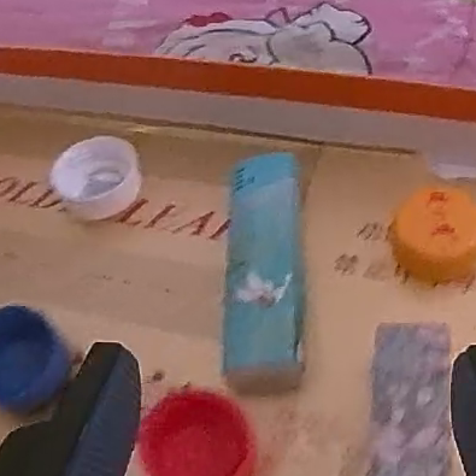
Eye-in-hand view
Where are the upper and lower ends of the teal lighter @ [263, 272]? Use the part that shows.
[267, 151] and [260, 394]
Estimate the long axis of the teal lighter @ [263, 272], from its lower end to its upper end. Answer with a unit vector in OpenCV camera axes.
[0.05, -0.78, 0.62]
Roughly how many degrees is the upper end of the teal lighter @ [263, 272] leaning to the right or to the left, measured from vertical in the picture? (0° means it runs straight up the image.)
To the right by 2°
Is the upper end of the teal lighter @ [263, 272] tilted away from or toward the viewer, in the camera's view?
Away from the viewer
